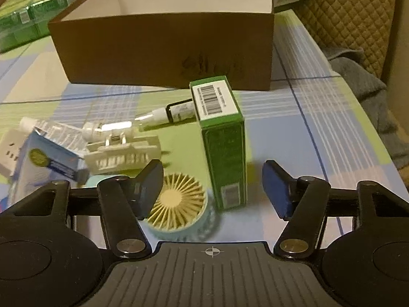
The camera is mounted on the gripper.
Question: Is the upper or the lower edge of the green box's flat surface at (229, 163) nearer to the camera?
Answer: The upper edge

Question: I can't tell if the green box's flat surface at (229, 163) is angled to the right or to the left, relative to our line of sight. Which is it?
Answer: To the right

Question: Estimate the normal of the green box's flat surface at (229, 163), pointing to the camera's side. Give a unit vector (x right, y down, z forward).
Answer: x=0.20, y=0.72, z=-0.66

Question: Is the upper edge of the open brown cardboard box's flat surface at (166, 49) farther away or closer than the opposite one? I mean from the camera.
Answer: Closer

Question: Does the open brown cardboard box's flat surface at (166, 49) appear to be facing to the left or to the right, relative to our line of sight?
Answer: To the left

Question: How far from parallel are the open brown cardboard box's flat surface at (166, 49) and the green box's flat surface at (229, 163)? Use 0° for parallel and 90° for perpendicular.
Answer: 23°

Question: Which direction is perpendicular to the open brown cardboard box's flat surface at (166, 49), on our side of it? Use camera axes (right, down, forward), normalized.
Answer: x=-0.17, y=0.79, z=-0.58

